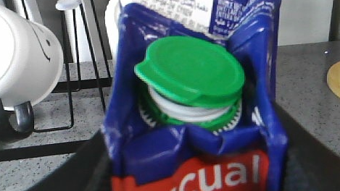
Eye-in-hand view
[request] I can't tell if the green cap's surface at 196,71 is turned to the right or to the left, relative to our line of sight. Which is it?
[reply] Right.
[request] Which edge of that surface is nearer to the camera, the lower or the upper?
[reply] Lower.
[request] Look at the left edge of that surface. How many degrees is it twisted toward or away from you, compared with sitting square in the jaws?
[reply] 8° toward.
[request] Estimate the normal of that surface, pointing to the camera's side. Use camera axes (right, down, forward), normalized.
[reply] x=0.13, y=-0.75, z=-0.65
